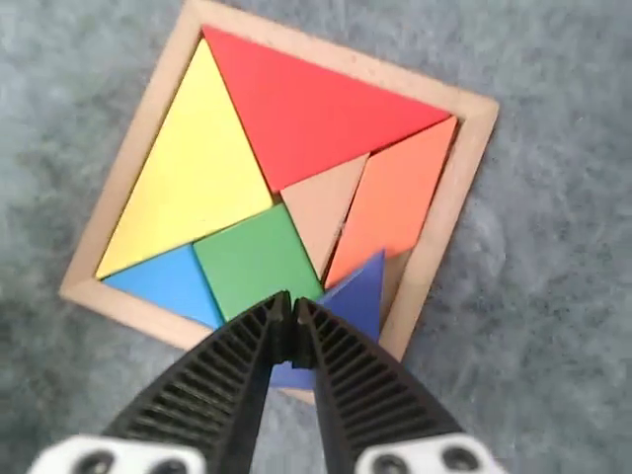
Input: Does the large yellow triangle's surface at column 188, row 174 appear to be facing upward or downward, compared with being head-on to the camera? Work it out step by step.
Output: Normal (right, down, forward): (-0.07, -0.08, -0.99)
Result: up
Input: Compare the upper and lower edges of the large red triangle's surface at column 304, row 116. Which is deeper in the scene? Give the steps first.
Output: Normal (right, down, forward): (-0.07, -0.08, -0.99)
Result: upper
